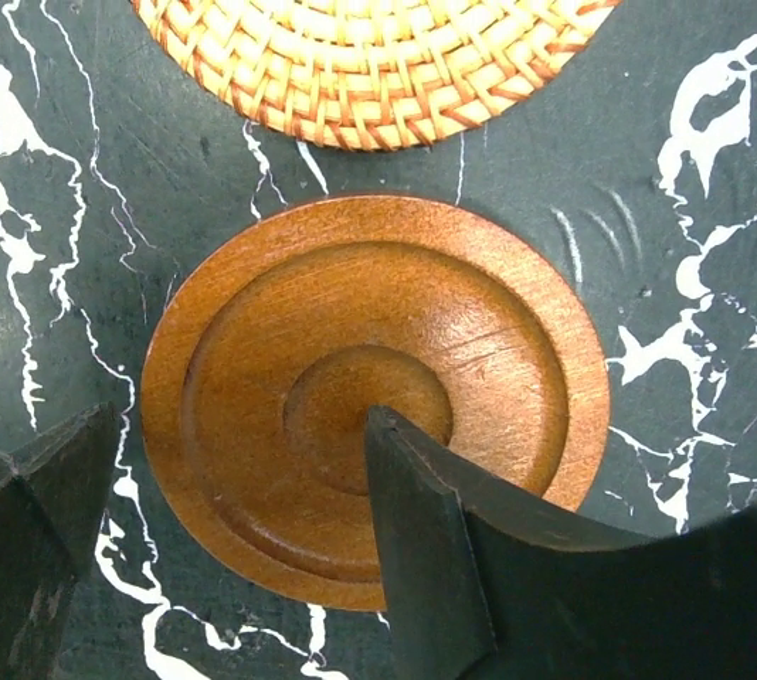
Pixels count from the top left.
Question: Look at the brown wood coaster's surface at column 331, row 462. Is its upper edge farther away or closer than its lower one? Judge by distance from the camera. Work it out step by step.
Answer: Normal (right, down, forward): [0.06, 0.35, -0.93]
Result: closer

